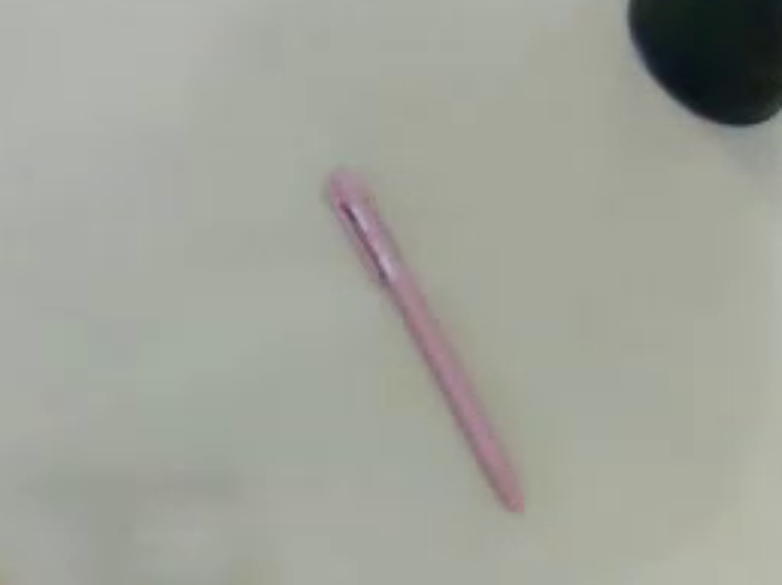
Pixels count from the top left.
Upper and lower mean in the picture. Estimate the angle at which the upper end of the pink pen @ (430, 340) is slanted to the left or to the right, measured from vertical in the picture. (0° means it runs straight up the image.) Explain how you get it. Ends: upper (334, 172); lower (519, 510)
Result: left by 29 degrees
